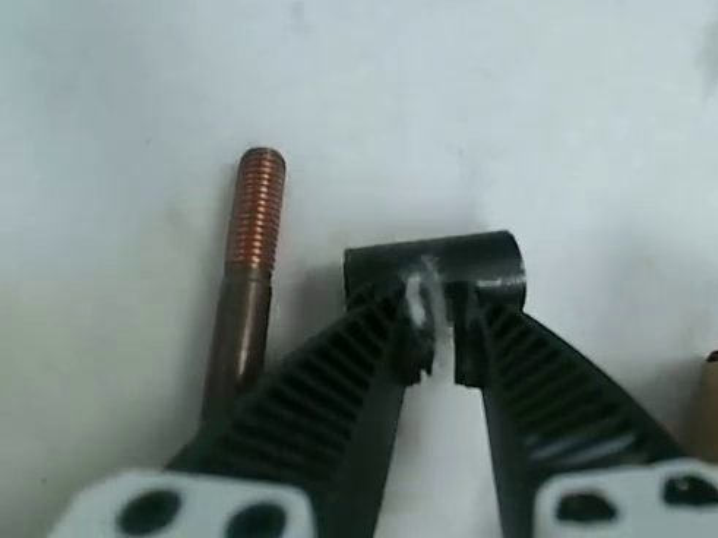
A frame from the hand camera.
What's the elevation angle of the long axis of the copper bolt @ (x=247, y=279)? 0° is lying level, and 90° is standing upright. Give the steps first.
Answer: Ends: upper (x=264, y=147); lower (x=229, y=421)
Axis, lower to upper (right, down, forward): (0.04, -0.95, 0.30)
Up: (0.02, -0.26, -0.97)
Result: 3°
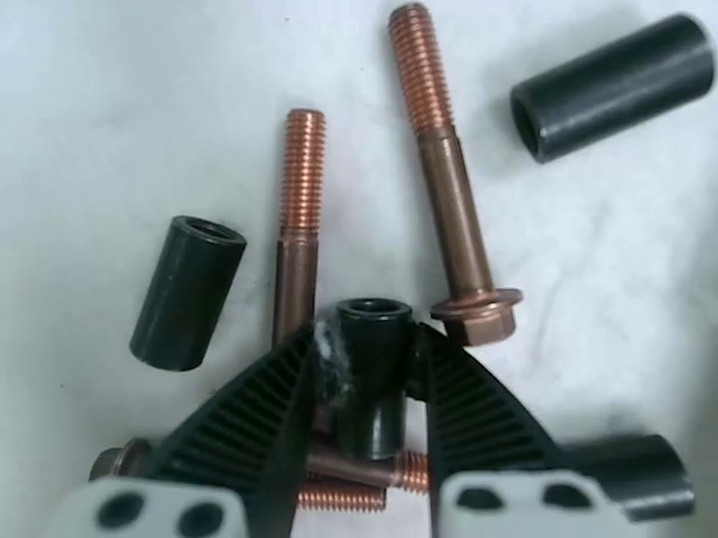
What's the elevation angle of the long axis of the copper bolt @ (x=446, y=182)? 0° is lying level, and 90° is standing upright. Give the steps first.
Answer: Ends: upper (x=406, y=4); lower (x=482, y=344)
Axis, lower to upper (right, down, forward): (-0.23, -0.97, -0.06)
Up: (-0.09, 0.19, -0.98)
Result: 6°
